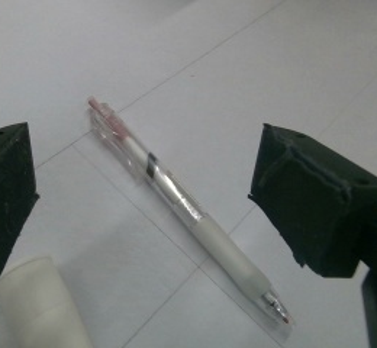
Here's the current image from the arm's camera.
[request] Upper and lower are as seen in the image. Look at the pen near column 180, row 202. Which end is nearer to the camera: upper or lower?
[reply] the lower end
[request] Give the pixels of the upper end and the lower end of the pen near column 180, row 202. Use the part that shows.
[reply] column 88, row 99 and column 289, row 323
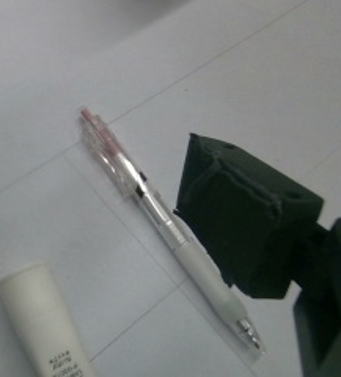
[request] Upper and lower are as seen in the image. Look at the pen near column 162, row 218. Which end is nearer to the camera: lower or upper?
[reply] the lower end
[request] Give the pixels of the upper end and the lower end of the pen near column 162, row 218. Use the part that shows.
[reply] column 78, row 112 and column 265, row 351
